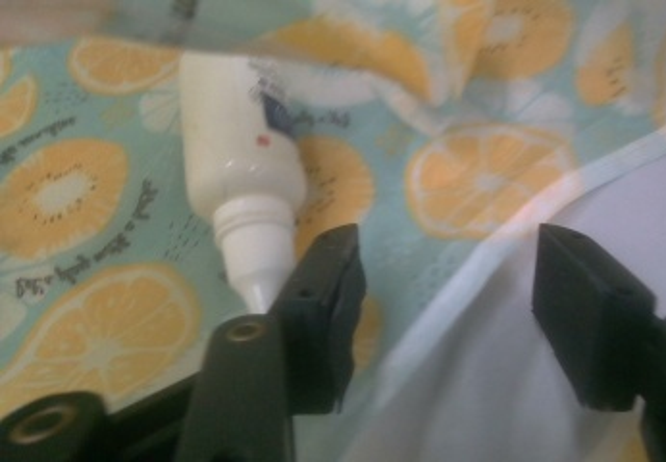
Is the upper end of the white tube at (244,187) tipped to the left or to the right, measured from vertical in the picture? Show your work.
Ends: upper (213,52); lower (273,309)
Result: left

